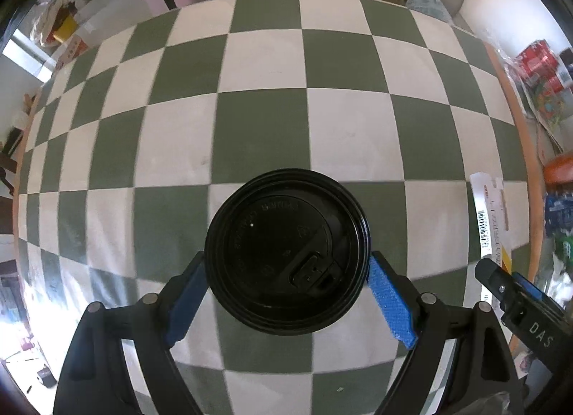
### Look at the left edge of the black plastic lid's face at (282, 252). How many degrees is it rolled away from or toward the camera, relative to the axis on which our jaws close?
Away by 2°.

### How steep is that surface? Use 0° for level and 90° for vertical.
3°.

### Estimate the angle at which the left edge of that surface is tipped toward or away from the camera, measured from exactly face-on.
Away by 4°.

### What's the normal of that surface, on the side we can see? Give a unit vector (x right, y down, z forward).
[-0.05, -0.13, -0.99]

